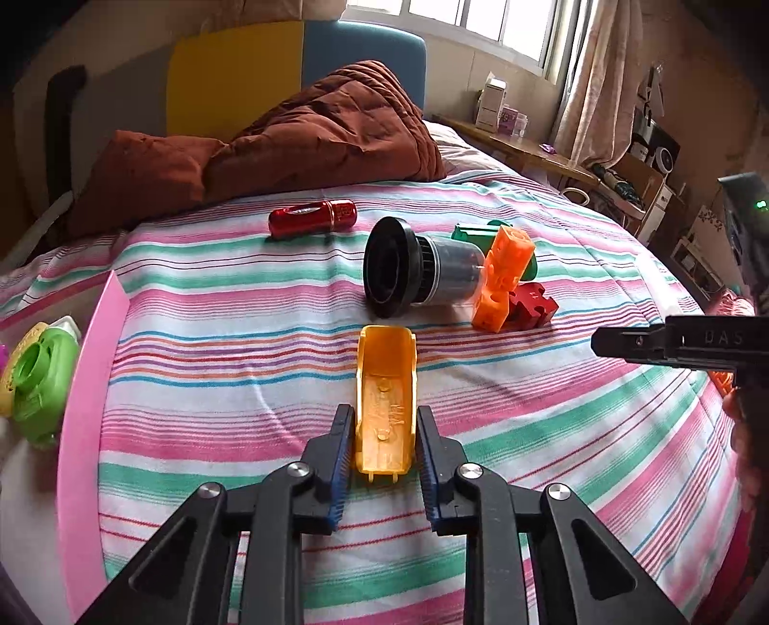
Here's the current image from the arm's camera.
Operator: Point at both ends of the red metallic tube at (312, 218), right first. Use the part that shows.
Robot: (357, 212) and (268, 226)
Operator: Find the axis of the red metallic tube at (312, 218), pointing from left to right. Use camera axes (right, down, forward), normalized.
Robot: (0.89, -0.22, 0.39)
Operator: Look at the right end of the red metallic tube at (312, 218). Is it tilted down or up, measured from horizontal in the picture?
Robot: up
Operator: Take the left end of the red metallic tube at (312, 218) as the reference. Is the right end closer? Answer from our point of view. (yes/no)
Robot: no
